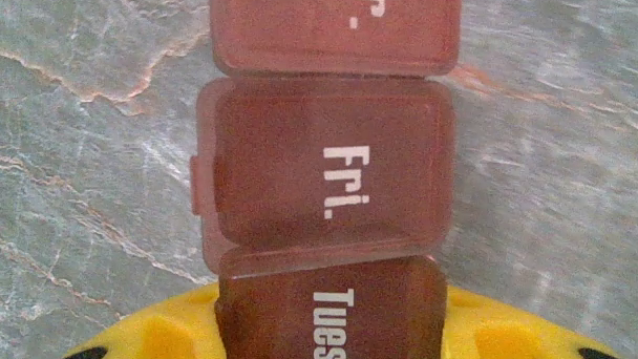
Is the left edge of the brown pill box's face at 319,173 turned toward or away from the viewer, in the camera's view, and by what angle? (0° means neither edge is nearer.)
7 degrees away.
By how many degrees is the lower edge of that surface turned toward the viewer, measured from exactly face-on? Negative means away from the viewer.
-11
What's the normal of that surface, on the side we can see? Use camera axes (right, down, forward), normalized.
(-0.12, 0.20, -0.97)
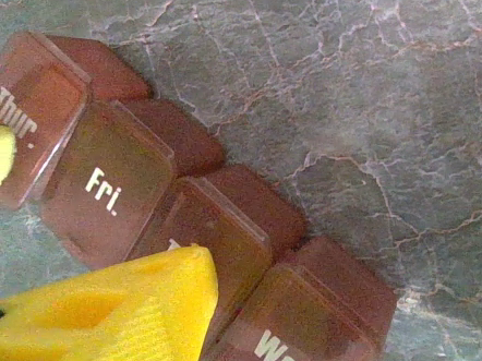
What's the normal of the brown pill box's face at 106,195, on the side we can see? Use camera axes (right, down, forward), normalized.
(-0.51, 0.22, -0.83)
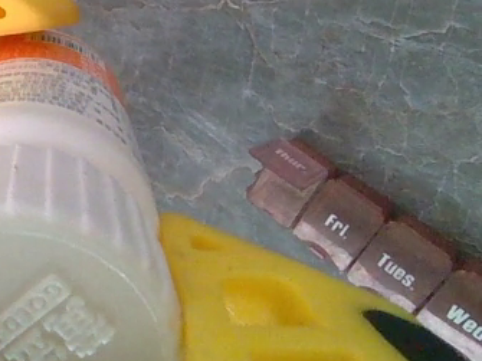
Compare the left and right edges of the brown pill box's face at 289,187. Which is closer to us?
Right.
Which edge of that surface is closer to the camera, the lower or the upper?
Upper.
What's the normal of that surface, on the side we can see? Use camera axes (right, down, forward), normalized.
(-0.41, 0.30, -0.86)
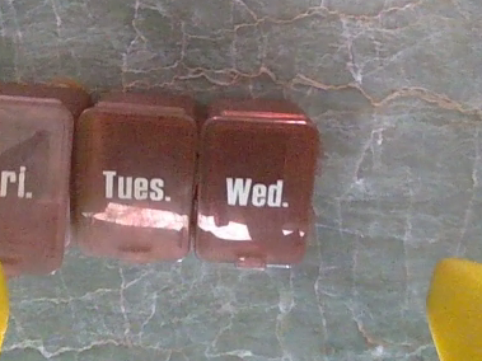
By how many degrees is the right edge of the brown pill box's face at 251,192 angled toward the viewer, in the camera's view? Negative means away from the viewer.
-5
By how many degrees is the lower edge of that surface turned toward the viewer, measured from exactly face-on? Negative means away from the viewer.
-22
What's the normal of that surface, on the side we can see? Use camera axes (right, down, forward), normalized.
(0.07, 0.35, -0.93)
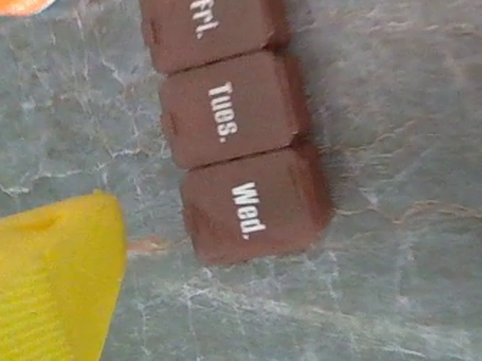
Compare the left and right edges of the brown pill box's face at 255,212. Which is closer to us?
Right.
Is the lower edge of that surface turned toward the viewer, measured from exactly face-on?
Nope.
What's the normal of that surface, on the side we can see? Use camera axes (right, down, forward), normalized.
(-0.37, 0.24, -0.90)
